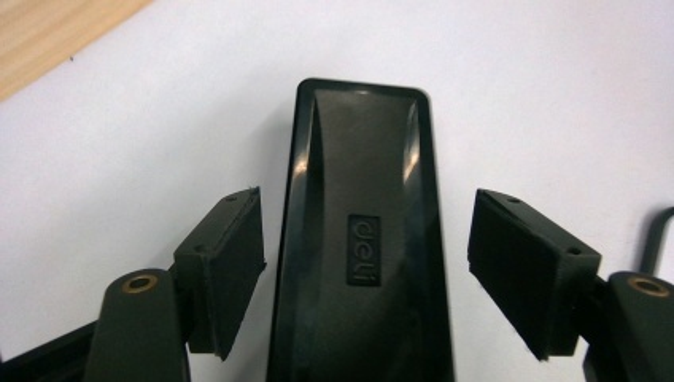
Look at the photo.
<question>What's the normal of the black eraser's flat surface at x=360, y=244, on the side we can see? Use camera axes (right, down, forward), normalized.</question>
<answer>x=0.11, y=-0.37, z=-0.92</answer>
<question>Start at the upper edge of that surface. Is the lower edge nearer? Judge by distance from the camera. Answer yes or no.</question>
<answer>Yes</answer>
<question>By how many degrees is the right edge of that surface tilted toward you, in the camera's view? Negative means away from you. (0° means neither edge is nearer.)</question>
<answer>-10</answer>
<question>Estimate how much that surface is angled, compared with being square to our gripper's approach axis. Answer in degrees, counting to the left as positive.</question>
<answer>-8</answer>
